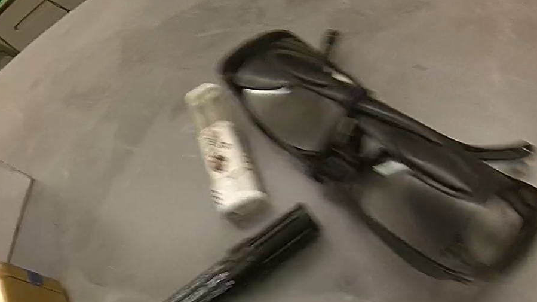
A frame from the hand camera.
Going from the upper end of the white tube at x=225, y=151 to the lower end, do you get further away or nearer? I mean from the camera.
Nearer

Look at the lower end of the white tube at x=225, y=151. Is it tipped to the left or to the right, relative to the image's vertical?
Right

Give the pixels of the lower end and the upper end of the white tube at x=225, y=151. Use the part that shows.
x=248, y=219 and x=201, y=84

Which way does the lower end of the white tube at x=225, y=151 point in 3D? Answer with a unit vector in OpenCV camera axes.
[0.31, 0.70, -0.64]

